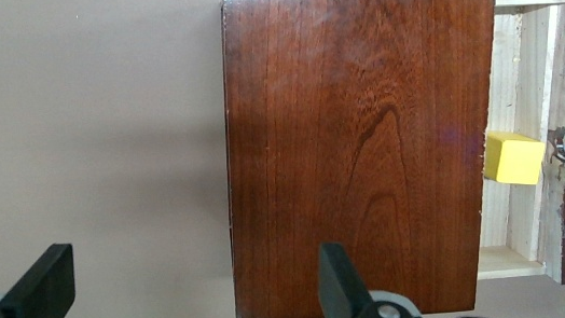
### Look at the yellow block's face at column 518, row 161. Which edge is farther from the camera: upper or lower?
Lower

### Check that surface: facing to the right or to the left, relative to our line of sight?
Right

